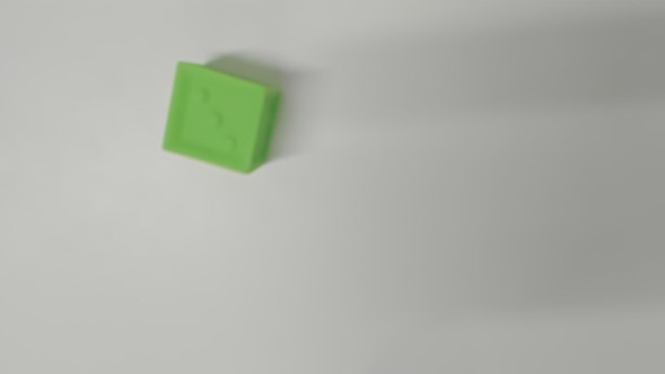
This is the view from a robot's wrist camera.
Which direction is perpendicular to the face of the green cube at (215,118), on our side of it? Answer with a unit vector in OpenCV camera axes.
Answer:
x=-0.08, y=0.15, z=-0.99
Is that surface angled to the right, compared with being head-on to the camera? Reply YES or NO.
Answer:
NO
